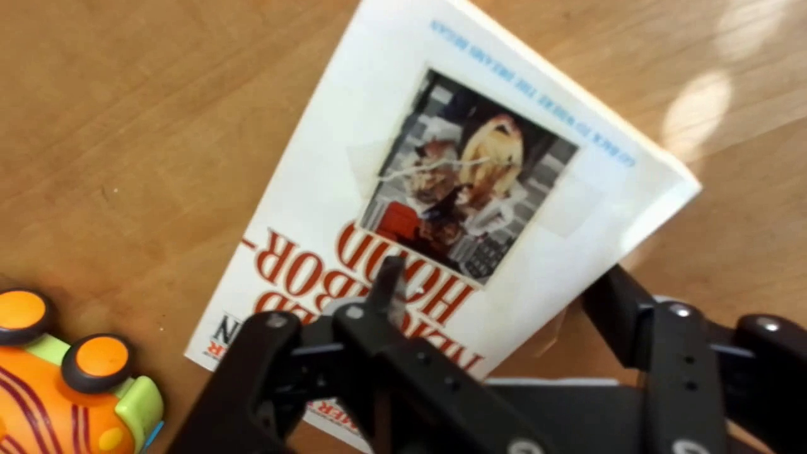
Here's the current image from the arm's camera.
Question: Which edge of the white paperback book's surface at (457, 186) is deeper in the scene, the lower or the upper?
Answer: the lower edge

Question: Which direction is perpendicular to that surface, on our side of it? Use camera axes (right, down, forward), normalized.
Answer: (-0.19, 0.43, -0.88)

